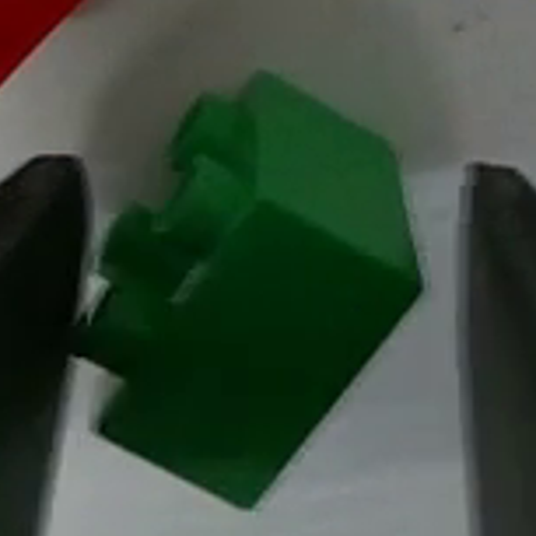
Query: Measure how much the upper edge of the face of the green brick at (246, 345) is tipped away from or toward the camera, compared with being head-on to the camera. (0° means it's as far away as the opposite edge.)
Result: 34 degrees toward
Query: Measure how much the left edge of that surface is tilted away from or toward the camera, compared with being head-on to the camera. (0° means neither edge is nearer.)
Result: 2 degrees away
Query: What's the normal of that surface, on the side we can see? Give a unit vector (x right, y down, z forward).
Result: (-0.01, 0.51, -0.86)
